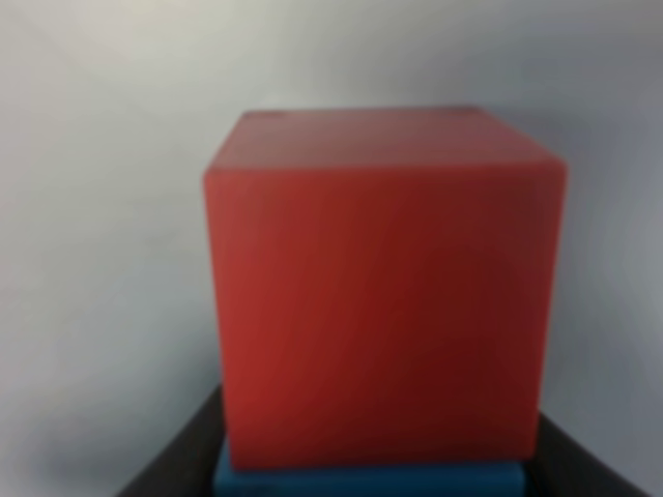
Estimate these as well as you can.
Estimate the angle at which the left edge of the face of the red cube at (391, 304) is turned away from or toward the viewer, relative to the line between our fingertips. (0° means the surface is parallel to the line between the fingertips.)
Toward the viewer by 2 deg.
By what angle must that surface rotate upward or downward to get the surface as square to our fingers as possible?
Turn it upward by 2 deg.
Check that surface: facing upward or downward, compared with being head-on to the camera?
Downward.
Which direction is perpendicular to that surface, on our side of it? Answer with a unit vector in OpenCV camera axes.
(0.05, 0.40, -0.91)
